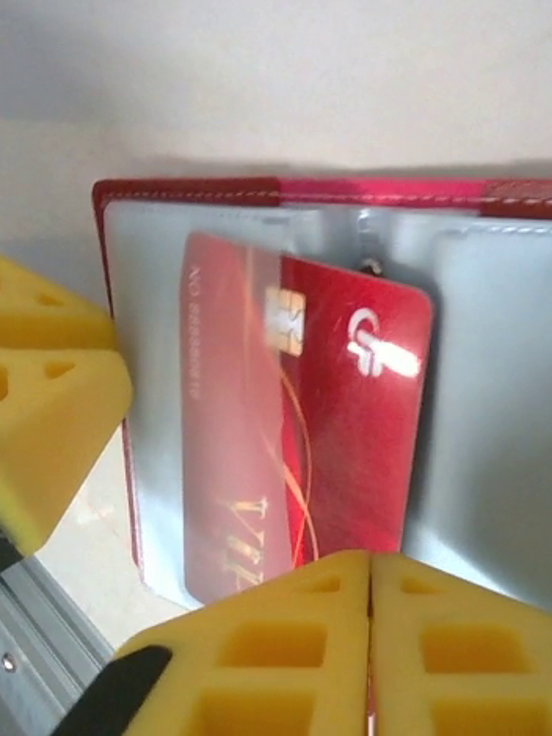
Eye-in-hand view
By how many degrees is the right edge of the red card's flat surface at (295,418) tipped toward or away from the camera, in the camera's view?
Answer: 43° toward
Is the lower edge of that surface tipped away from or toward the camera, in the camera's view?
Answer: away
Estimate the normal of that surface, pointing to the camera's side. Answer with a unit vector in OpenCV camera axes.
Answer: x=-0.68, y=0.22, z=-0.70
